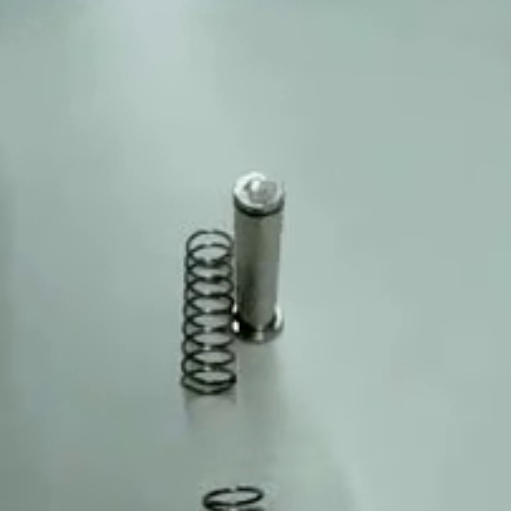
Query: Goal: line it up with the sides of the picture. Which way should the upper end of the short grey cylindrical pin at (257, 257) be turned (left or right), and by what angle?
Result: 0°.
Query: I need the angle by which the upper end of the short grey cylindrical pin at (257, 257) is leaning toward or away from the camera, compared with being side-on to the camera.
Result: 54° toward.
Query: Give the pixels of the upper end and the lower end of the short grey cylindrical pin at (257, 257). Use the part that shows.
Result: (257, 174) and (256, 341)
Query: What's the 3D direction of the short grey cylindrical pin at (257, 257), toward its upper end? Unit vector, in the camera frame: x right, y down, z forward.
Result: [0.00, -0.61, -0.79]
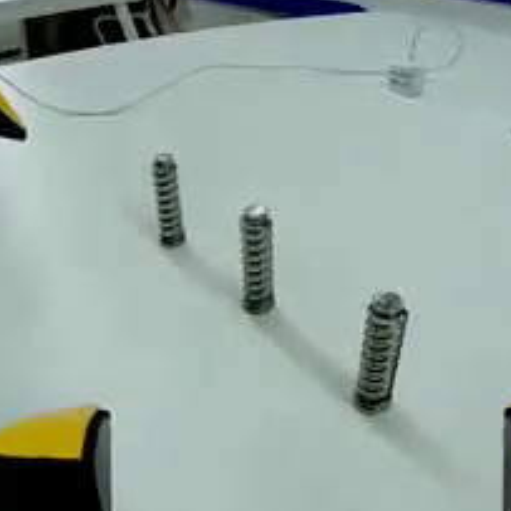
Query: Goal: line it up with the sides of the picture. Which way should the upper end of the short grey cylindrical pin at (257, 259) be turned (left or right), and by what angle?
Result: Turn it 3° right.
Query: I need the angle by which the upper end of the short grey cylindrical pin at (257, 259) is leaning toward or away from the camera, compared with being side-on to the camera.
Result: 35° toward.
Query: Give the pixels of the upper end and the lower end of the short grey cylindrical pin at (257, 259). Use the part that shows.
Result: (254, 205) and (260, 313)
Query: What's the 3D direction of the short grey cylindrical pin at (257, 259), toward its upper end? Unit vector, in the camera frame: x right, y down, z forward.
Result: [-0.04, -0.82, -0.57]
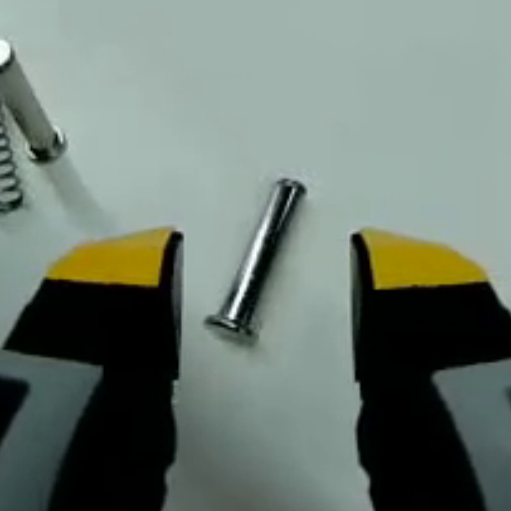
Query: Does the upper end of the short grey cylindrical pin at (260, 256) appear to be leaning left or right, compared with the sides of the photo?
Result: Right.
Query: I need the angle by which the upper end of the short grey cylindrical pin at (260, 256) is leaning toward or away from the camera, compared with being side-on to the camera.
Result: 21° away.
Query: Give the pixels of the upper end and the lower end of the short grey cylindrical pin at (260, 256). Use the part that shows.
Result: (291, 179) and (228, 332)
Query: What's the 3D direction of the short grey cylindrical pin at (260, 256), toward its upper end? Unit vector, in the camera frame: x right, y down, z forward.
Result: [0.35, -0.87, 0.36]
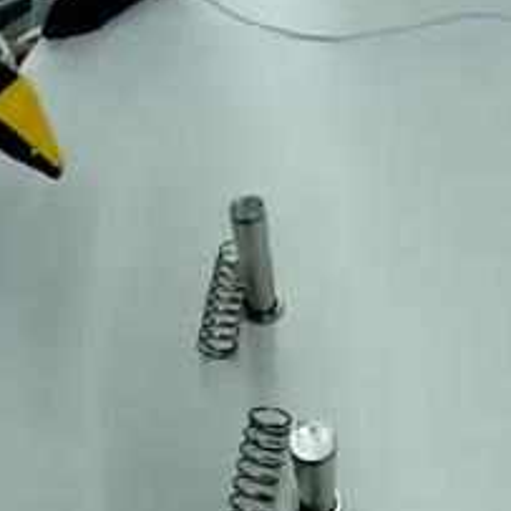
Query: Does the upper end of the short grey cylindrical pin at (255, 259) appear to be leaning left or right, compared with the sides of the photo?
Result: Left.
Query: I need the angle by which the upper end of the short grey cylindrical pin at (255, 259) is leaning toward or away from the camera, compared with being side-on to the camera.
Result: 49° toward.
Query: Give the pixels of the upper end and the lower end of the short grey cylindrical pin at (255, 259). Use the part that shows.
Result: (245, 196) and (265, 322)
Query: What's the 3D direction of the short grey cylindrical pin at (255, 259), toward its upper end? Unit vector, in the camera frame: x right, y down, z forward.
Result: [-0.11, -0.67, -0.74]
